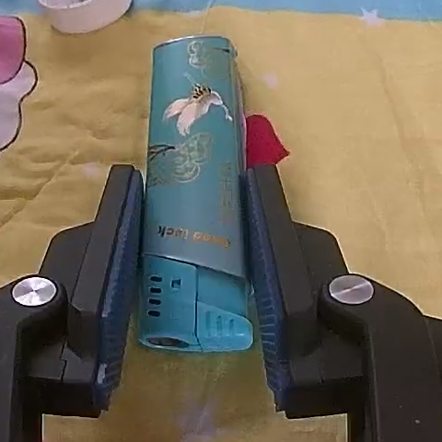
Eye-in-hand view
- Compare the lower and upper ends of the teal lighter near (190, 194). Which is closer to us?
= the lower end
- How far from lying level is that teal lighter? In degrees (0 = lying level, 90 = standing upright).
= 2°
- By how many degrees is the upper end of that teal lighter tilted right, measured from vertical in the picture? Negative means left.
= 1
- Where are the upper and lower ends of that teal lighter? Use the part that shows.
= (192, 36) and (189, 351)
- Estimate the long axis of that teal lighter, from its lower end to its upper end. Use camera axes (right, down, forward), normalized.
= [-0.03, -0.86, 0.51]
